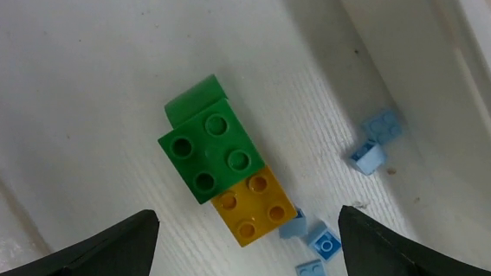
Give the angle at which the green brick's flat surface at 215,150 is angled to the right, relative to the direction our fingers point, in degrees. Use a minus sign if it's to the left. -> 6
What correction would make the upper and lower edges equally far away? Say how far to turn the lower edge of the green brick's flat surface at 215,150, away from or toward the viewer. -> turn it 7 deg toward the viewer
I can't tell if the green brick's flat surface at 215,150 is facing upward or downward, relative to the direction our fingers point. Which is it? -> up
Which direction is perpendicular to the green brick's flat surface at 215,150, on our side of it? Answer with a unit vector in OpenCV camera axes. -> x=0.04, y=0.09, z=-1.00
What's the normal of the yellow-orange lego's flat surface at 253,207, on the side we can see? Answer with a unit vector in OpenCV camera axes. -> x=0.07, y=0.22, z=-0.97
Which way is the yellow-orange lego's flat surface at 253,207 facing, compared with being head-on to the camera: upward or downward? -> down
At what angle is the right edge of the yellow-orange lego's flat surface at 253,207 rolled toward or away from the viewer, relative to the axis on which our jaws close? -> 6 deg away
